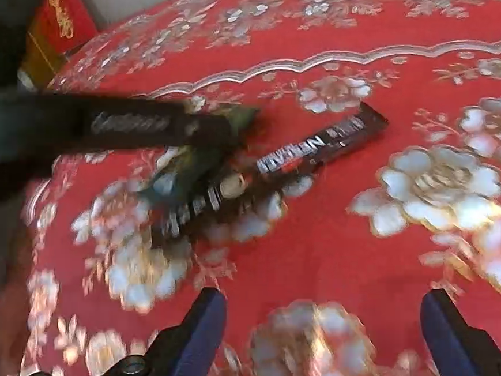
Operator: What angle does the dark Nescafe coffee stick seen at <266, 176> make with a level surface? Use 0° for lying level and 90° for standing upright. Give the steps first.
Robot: Ends: right <384, 115>; left <150, 241>
Axis, left to right (right, down, forward): [0.88, -0.47, -0.05]
Up: [-0.36, -0.60, -0.71]
Result: 0°.
